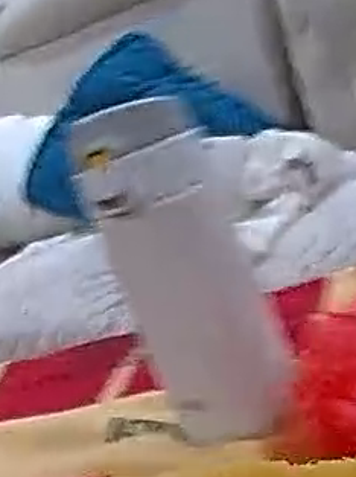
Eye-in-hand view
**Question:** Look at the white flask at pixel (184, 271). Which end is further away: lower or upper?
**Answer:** lower

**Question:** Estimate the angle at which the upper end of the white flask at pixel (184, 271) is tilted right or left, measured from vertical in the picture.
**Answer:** left by 22°

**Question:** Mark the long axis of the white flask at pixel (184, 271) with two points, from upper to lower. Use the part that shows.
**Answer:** (115, 103) and (252, 440)

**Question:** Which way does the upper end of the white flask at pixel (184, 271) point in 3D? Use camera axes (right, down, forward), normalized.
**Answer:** [-0.37, -0.91, -0.18]

